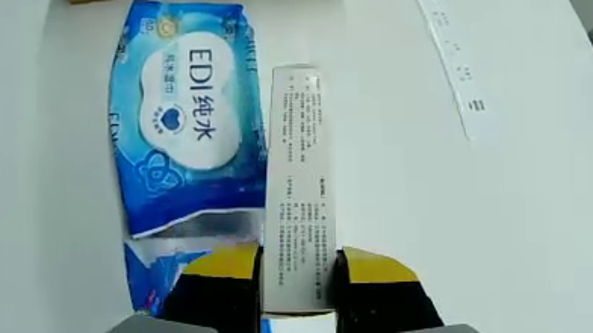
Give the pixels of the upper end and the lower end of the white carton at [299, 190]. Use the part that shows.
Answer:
[298, 65] and [299, 314]
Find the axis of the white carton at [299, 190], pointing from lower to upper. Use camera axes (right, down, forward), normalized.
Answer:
(0.00, -0.90, 0.43)
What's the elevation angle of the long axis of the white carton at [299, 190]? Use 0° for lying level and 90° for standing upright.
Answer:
13 deg.
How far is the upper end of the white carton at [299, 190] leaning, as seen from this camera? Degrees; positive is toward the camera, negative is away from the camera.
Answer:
-25
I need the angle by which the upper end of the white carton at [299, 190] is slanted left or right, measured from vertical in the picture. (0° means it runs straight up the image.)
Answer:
0 deg.
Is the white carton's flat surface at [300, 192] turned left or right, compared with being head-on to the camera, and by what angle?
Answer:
2 deg right.
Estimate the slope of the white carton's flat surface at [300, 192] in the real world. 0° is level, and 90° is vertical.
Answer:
19 deg.
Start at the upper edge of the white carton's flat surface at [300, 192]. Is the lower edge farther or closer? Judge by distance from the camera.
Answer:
Closer.
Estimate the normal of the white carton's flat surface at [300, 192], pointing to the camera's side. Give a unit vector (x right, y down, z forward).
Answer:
(0.02, -0.43, -0.90)
